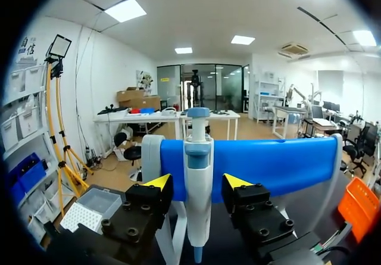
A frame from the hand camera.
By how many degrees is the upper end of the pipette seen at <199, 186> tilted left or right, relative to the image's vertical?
0°
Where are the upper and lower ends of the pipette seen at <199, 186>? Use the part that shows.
<198, 107> and <199, 262>
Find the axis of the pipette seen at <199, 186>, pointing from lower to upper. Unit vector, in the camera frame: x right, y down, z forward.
x=-0.01, y=-1.00, z=-0.03
